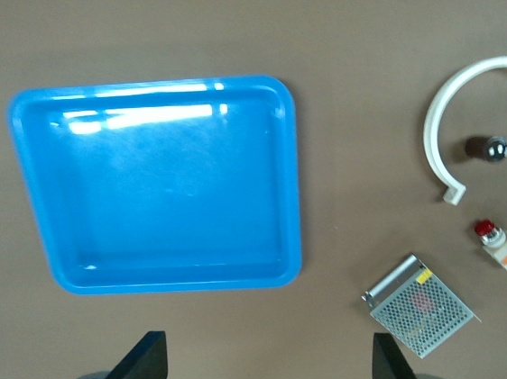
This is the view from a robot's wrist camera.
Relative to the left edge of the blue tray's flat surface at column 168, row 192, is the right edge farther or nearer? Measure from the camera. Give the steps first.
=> Normal (right, down, forward): (-0.09, 0.22, -0.97)
Result: nearer
